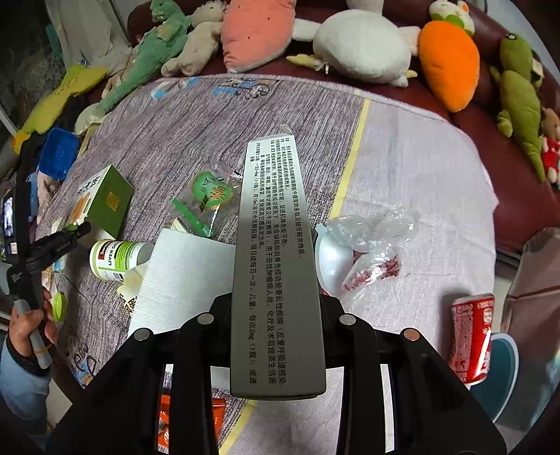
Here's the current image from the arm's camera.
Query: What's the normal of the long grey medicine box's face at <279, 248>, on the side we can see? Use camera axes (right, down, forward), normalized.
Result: x=-0.10, y=-0.58, z=-0.81
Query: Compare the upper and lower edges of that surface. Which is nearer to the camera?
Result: Lower.
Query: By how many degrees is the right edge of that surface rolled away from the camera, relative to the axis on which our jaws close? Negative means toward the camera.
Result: -7
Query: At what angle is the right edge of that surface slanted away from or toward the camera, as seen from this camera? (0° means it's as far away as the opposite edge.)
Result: 7 degrees toward.
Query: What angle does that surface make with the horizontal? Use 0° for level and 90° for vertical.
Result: 12 degrees.
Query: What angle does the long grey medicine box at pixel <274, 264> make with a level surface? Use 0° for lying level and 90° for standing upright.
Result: 13 degrees.
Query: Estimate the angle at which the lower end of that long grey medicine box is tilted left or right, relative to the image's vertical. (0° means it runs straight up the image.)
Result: 2 degrees right.
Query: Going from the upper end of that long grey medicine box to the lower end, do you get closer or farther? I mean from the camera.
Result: Closer.
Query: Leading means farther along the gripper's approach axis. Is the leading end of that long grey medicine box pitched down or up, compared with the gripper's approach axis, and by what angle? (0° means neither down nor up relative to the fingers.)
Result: 38 degrees up.
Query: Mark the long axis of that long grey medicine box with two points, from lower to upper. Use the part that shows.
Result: <278, 401> and <271, 125>
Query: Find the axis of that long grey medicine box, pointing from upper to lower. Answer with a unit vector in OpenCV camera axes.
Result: x=0.04, y=0.80, z=-0.60
